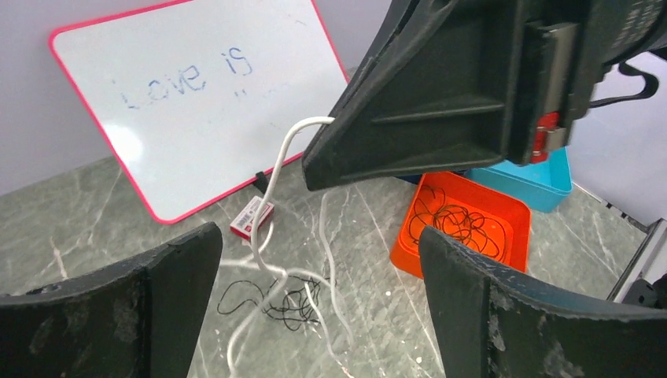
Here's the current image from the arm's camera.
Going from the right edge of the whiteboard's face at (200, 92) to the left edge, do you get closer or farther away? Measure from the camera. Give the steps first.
Normal (right, down, forward): [0.49, -0.02, -0.87]
Result: Closer.
